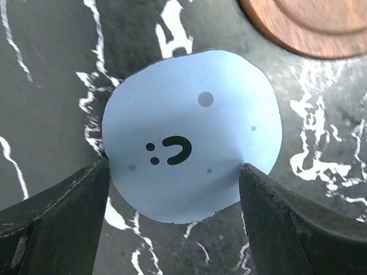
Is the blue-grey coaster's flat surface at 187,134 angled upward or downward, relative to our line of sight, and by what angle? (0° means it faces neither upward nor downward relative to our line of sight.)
25 degrees down
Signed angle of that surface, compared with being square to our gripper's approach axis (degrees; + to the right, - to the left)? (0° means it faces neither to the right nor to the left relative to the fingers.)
3
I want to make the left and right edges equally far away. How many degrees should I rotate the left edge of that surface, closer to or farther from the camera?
Turn it 5 degrees farther from the camera
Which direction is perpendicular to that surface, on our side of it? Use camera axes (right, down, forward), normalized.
(0.06, 0.43, -0.90)
